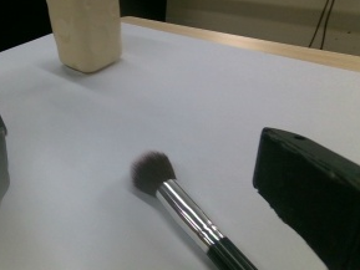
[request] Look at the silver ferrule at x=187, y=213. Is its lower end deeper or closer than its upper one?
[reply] Closer.
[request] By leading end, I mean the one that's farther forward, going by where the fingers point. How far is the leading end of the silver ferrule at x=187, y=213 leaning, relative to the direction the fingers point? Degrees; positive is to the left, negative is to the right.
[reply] 29
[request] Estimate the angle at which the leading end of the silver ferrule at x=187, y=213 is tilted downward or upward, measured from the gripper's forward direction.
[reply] Up by 18 degrees.
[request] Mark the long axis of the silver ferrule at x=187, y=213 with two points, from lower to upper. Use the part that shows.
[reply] x=215, y=244 and x=162, y=184
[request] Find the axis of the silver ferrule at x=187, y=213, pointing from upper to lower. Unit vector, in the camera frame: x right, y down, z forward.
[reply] [0.64, 0.56, -0.53]
